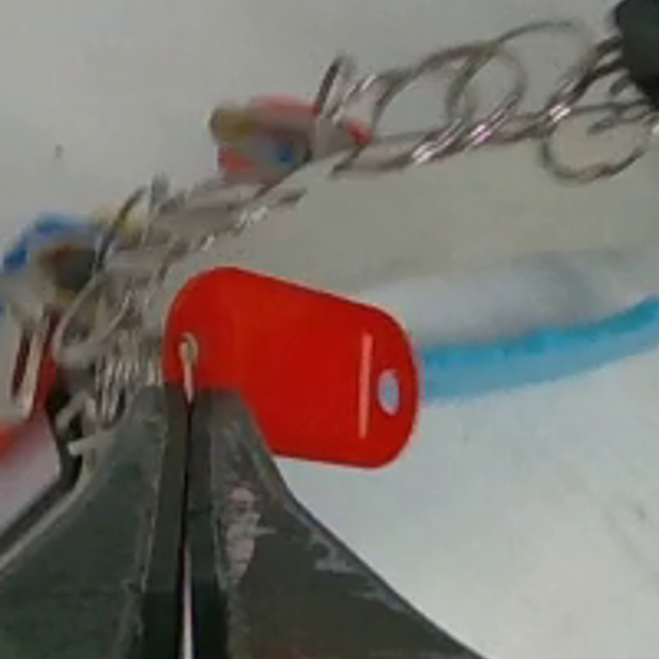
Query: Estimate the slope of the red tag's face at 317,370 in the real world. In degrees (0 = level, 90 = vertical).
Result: 27 degrees
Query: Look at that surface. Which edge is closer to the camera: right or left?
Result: left
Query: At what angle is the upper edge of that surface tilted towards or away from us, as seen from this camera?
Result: 8 degrees away
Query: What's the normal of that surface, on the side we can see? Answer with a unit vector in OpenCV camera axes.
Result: [0.72, -0.12, -0.68]
